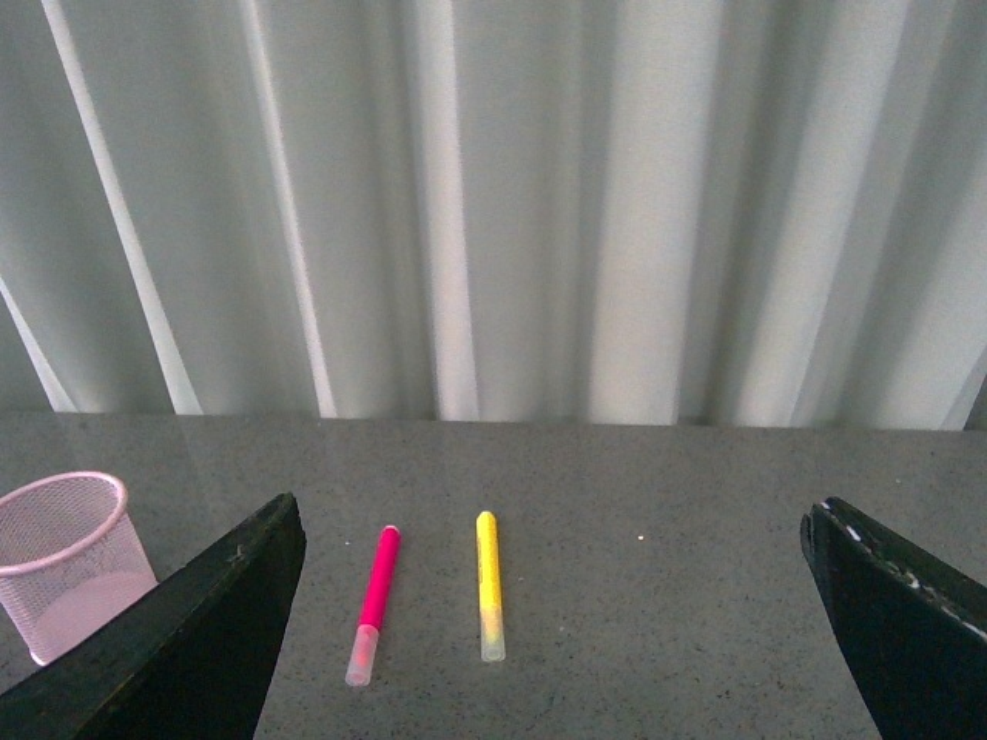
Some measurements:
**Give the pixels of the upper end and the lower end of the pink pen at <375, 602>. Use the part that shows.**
<393, 526> and <355, 686>

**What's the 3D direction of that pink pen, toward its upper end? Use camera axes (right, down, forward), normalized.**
(0.04, -0.51, 0.86)

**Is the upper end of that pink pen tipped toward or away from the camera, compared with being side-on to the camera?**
away

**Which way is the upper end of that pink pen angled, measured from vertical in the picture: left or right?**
right

